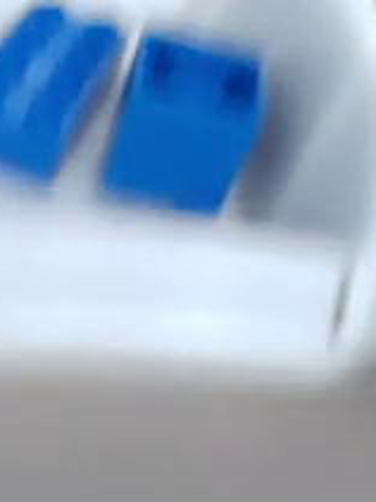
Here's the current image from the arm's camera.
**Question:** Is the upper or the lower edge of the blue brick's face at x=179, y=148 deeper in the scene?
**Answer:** lower

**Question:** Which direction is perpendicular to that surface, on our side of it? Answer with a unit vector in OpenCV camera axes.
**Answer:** x=-0.11, y=0.68, z=-0.73

